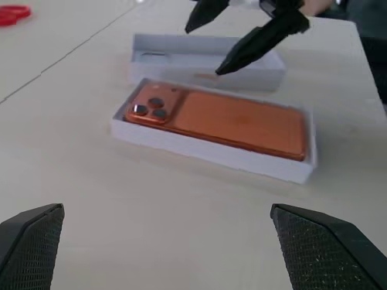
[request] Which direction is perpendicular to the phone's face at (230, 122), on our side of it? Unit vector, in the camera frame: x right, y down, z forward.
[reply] [0.14, -0.78, -0.60]
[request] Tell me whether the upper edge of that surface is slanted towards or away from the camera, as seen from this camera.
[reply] Away.
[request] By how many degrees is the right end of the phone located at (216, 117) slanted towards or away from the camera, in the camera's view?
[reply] Towards by 5 degrees.
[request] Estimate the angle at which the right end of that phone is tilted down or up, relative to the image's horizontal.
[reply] Down by 14 degrees.
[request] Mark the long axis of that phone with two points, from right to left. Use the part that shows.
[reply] (311, 141) and (129, 96)
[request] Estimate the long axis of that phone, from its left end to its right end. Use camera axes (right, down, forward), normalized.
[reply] [0.95, 0.27, -0.12]
